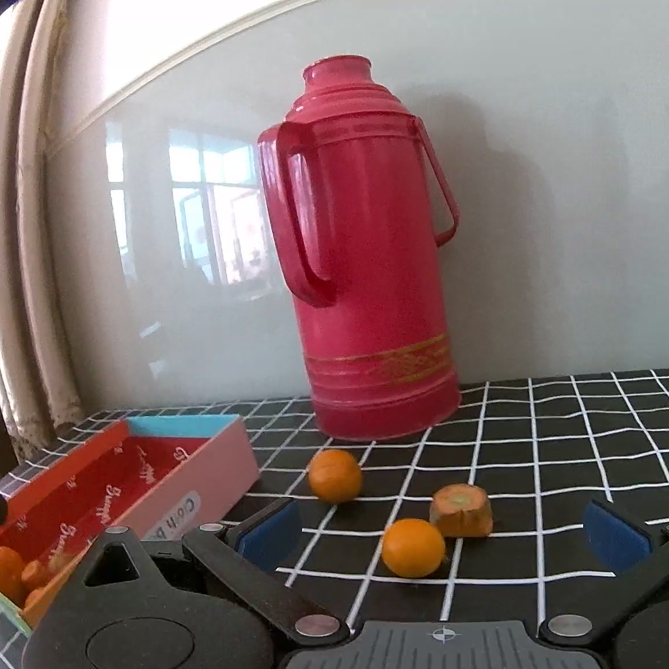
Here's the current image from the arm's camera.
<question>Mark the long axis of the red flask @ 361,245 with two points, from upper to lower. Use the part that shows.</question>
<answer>339,56 and 393,437</answer>
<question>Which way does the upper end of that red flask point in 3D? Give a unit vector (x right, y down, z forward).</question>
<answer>x=-0.19, y=-0.96, z=-0.19</answer>
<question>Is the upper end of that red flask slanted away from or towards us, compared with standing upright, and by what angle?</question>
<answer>0°</answer>
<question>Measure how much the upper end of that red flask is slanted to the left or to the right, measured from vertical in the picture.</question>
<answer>8° to the left</answer>
